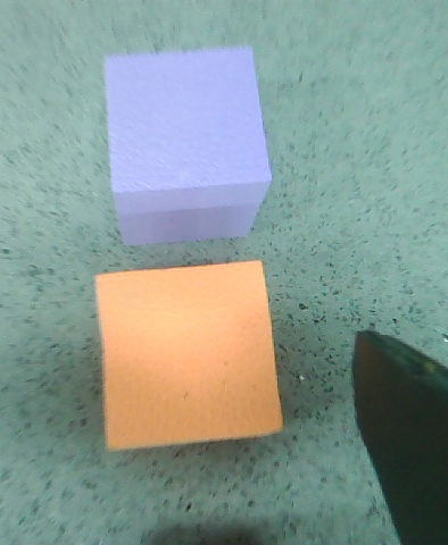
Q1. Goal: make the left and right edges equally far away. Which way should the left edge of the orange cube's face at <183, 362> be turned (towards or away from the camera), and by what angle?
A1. turn it 1° away from the camera

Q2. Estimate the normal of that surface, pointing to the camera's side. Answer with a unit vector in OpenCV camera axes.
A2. [0.09, -0.29, -0.95]

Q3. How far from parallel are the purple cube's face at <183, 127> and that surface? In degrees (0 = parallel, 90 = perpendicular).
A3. 2°

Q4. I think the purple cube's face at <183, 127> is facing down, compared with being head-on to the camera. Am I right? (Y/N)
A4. N

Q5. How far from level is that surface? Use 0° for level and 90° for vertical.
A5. 1°

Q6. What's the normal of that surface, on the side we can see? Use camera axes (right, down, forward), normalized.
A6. [0.10, -0.26, -0.96]

